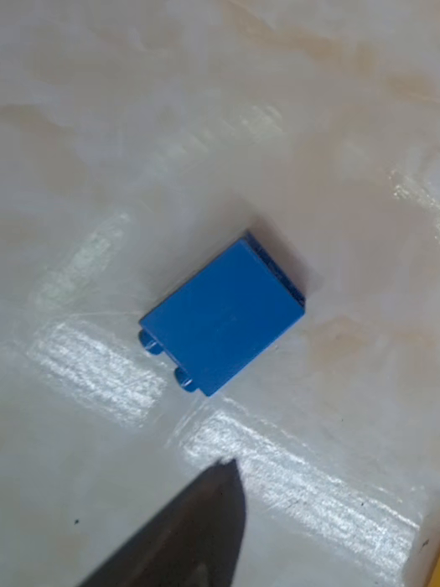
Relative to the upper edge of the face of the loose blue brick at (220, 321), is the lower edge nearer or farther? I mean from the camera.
farther

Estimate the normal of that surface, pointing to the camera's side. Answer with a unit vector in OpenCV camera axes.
[-0.13, 0.25, -0.96]

